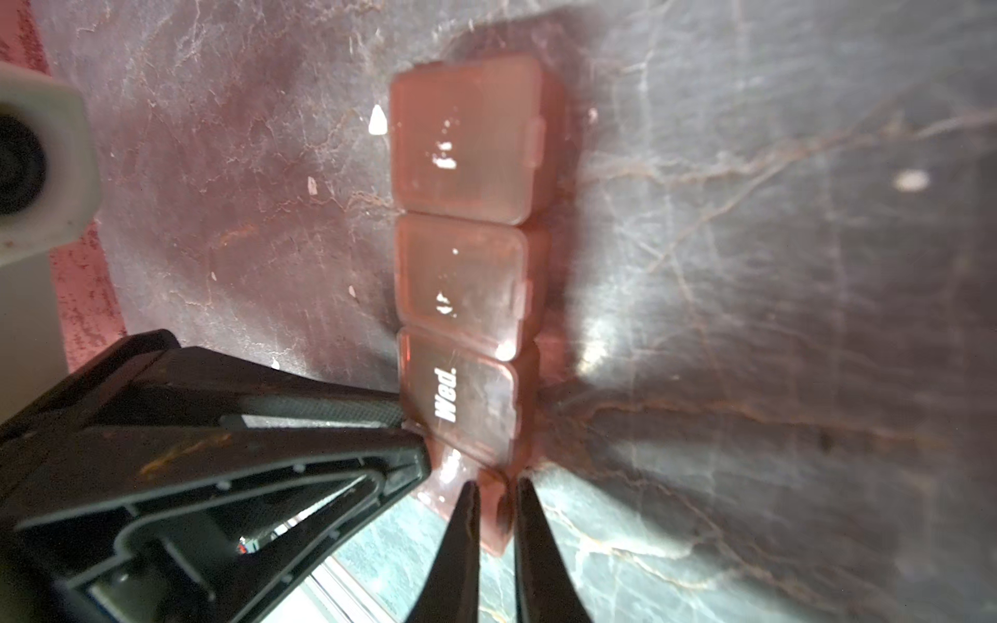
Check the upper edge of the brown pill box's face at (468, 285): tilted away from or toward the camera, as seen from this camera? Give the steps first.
Normal (right, down, forward): x=-0.52, y=0.27, z=-0.81
Result: toward

